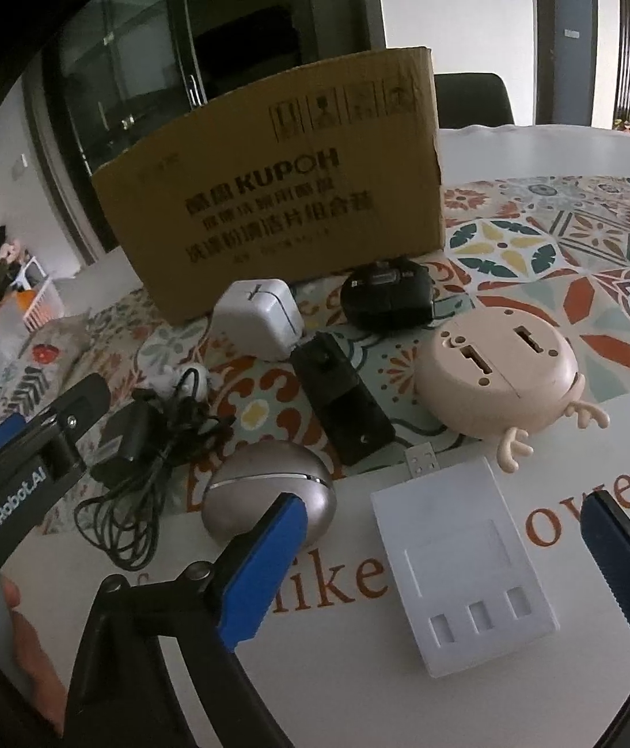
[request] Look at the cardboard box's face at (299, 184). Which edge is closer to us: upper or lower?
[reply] the upper edge
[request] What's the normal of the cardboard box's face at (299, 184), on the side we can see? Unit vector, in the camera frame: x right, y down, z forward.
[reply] x=-0.04, y=0.77, z=-0.64
